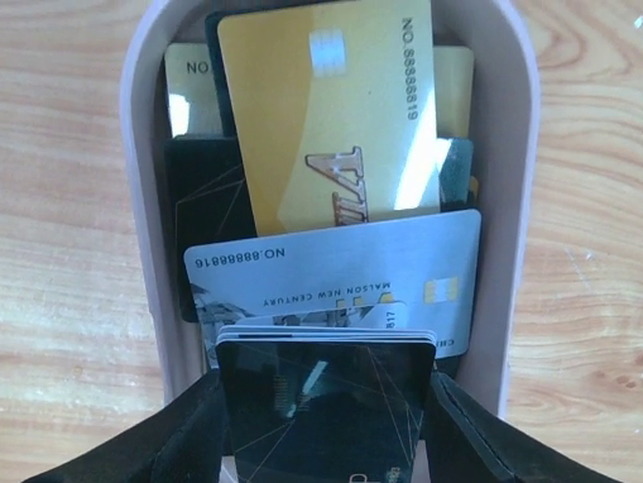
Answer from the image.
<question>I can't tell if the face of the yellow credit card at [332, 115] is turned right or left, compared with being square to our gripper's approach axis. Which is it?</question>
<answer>Right</answer>
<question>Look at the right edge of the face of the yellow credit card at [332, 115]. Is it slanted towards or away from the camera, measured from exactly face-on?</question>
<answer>Away</answer>
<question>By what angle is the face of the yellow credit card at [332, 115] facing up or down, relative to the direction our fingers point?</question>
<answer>Up by 25 degrees</answer>
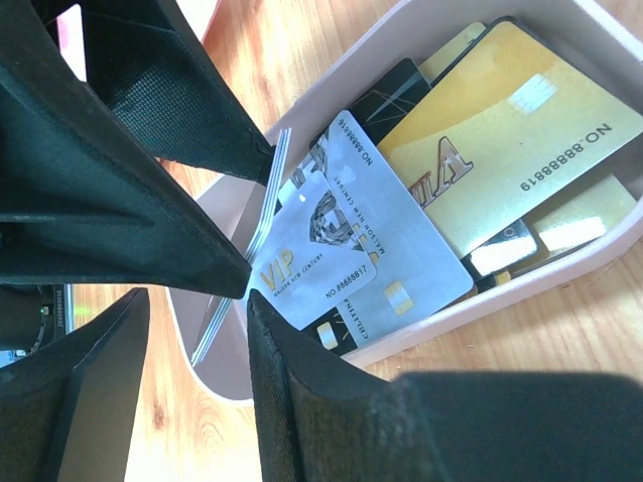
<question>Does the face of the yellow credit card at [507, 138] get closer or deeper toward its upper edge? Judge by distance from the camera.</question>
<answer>Deeper</answer>
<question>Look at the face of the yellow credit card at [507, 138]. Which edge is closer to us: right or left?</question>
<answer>Right</answer>
